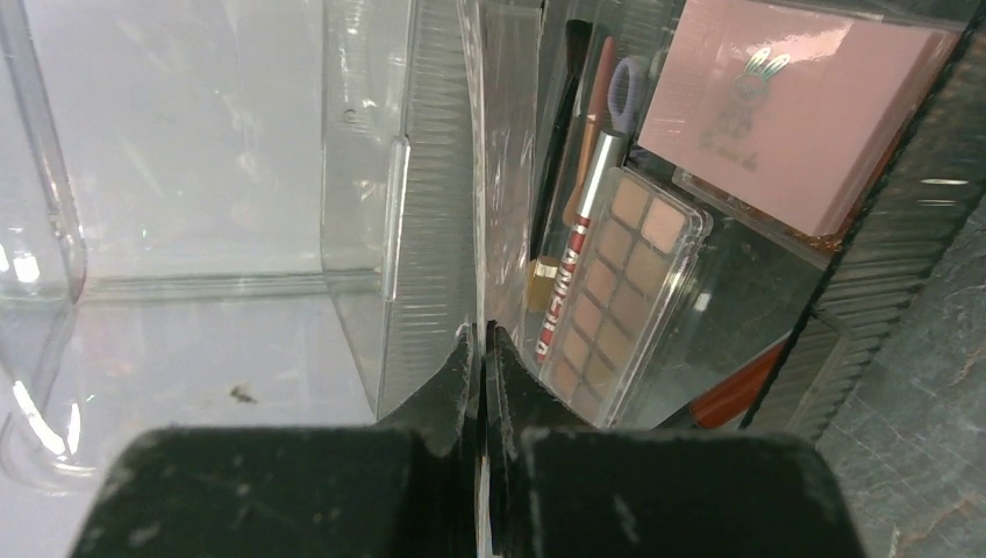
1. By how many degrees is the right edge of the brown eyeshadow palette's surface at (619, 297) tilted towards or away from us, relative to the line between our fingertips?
62° towards.
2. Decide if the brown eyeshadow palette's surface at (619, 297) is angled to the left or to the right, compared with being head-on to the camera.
Left.
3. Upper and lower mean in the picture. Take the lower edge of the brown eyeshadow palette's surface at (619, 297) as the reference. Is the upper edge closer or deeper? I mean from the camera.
Closer.
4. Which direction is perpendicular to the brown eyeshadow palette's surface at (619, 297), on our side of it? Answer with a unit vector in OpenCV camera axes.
[-0.88, 0.11, -0.46]
